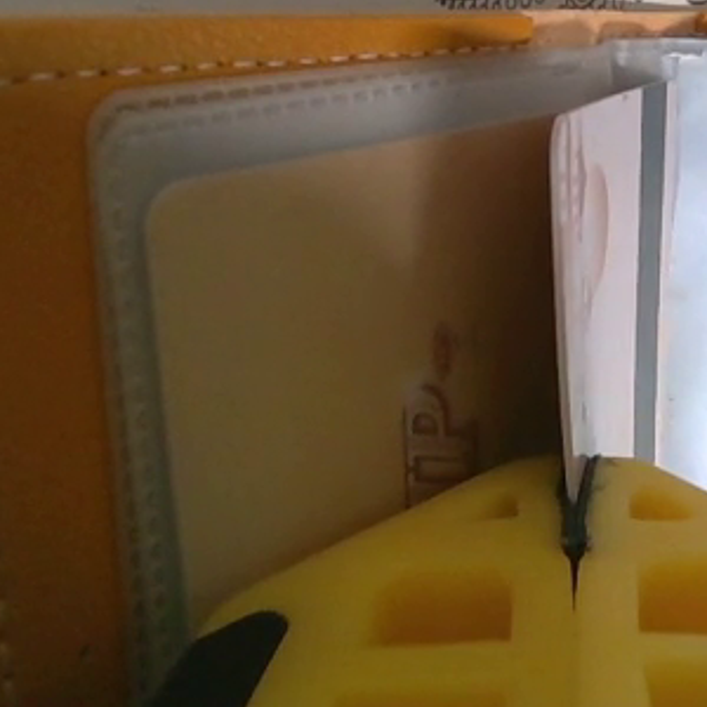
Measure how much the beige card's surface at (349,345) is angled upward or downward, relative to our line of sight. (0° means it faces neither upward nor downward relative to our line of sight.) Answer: down by 16°
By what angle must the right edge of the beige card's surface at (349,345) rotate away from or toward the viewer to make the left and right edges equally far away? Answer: turn it toward the viewer by 33°
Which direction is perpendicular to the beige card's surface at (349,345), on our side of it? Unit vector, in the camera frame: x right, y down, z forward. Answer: x=0.54, y=0.24, z=-0.81
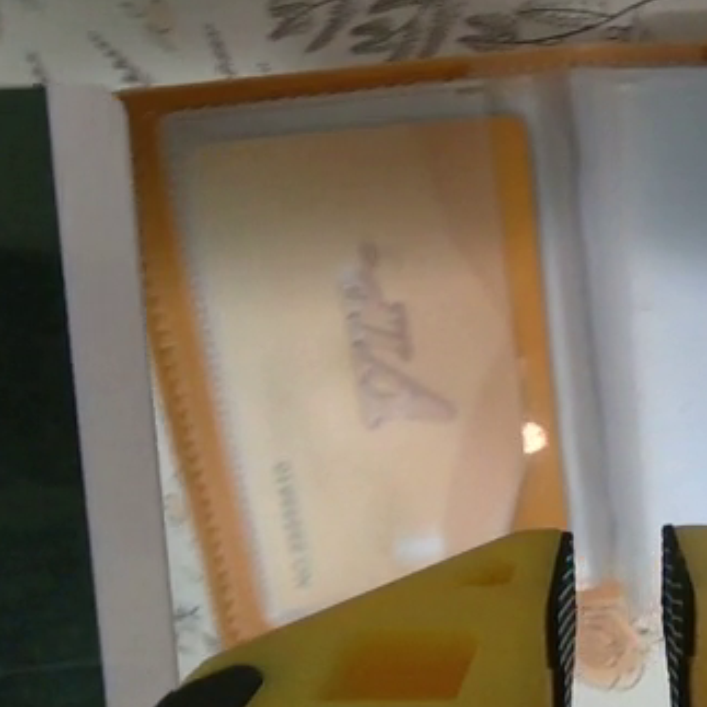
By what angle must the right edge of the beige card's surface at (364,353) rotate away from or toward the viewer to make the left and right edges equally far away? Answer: turn it away from the viewer by 11°
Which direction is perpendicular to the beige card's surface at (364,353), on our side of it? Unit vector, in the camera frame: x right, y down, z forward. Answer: x=-0.20, y=0.37, z=-0.91
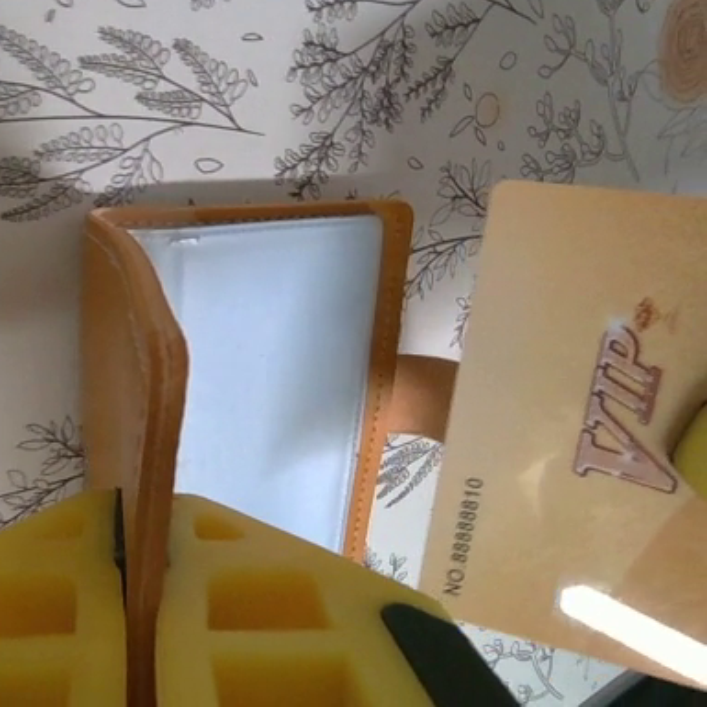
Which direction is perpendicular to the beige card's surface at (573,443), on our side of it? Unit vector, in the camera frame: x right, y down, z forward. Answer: x=-0.06, y=0.24, z=-0.97
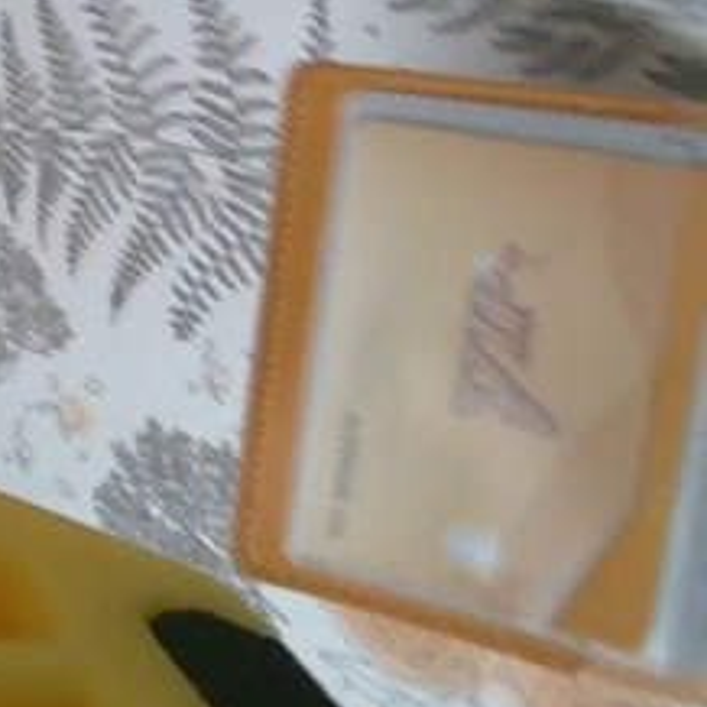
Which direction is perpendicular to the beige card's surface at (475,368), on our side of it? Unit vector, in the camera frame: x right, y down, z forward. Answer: x=-0.07, y=0.34, z=-0.94
